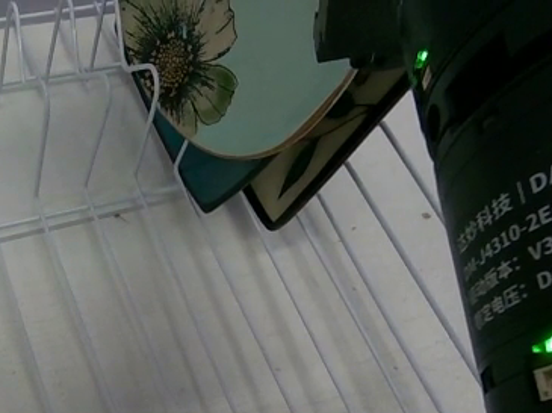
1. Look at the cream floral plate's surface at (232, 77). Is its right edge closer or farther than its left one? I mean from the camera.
closer
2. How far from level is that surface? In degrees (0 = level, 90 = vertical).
64°
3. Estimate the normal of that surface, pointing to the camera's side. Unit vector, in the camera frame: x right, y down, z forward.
[-0.57, 0.00, -0.82]
